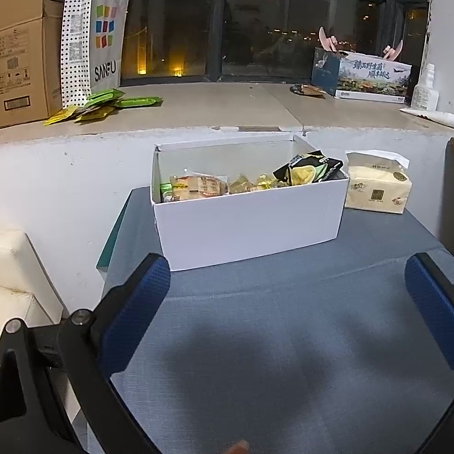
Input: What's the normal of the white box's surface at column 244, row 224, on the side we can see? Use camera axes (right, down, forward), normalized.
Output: [0.23, 0.60, -0.76]
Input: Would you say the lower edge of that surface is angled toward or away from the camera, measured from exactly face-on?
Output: away from the camera
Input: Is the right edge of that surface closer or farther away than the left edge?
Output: farther away
